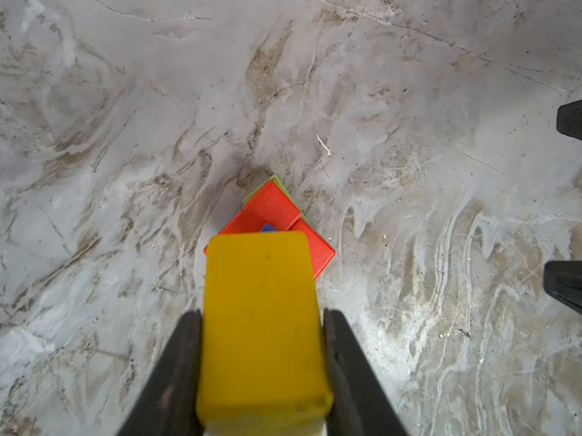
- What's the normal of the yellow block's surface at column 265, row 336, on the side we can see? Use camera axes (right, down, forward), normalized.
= [0.03, -0.61, -0.79]
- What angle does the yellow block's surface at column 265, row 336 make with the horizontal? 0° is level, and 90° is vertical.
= 44 deg
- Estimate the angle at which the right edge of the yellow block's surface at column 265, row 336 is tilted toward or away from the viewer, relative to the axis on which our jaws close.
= Toward by 1 deg
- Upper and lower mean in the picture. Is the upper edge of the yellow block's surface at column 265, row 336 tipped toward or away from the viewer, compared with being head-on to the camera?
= Away
